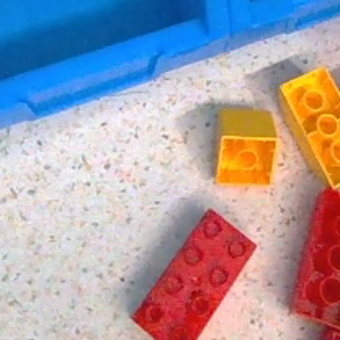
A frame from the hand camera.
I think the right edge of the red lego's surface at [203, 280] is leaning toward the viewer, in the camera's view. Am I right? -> No.
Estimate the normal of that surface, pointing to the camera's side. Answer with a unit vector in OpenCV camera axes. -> x=0.10, y=-0.15, z=-0.98
